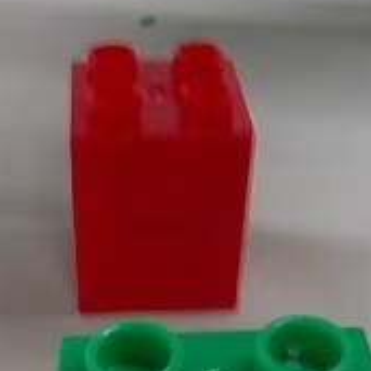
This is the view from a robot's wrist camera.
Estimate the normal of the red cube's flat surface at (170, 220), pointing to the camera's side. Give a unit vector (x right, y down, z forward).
(0.10, 0.42, -0.90)
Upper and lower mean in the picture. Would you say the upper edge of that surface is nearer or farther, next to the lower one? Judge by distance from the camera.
nearer
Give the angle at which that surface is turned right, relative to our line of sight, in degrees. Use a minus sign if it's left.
5
